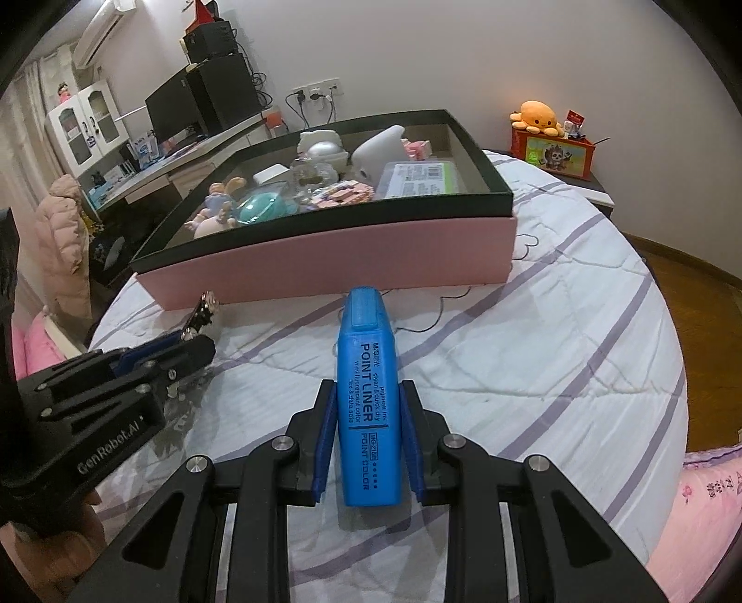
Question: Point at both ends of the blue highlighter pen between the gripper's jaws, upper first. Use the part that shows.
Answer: 364,287 and 370,506

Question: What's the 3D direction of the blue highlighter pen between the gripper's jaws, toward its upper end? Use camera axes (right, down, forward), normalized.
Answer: x=-0.03, y=-0.79, z=0.61

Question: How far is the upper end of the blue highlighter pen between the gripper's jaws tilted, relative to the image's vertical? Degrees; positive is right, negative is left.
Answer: -1

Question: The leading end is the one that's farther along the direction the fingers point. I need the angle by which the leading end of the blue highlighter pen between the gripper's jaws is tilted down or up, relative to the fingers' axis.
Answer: 41 degrees up

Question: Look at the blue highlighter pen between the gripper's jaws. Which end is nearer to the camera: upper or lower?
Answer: lower

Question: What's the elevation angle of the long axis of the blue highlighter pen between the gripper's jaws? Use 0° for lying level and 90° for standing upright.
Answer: 5 degrees

